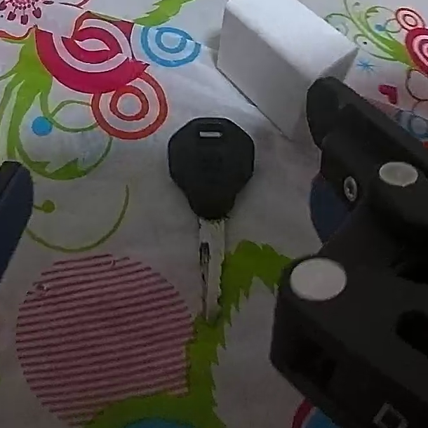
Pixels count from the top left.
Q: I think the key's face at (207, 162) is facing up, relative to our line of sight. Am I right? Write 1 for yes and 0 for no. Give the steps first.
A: Normal (right, down, forward): [0.02, -0.36, -0.93]
Result: 1
